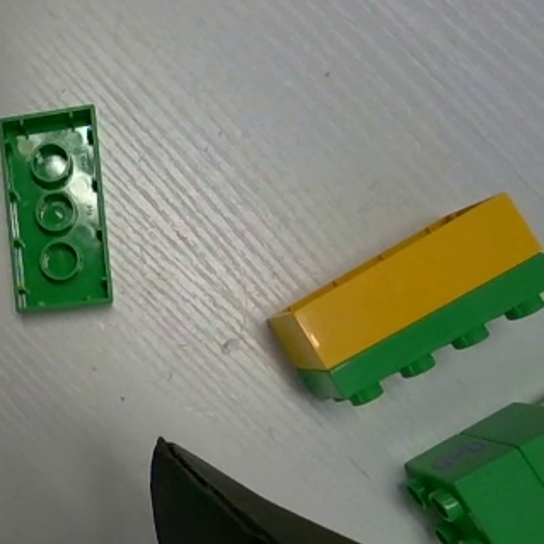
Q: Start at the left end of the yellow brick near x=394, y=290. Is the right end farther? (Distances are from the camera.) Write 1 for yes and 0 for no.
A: 1
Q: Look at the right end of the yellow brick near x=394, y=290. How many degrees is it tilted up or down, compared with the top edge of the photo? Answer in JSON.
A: {"direction": "up", "degrees": 29}
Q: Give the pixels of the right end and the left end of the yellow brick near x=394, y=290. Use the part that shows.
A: x=524, y=217 and x=286, y=351
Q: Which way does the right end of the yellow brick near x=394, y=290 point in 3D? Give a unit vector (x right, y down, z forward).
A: x=0.83, y=-0.50, z=0.24
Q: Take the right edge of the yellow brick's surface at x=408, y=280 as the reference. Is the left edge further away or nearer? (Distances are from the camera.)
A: Nearer.
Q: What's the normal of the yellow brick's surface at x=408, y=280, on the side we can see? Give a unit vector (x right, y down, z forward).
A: x=0.20, y=-0.14, z=-0.97
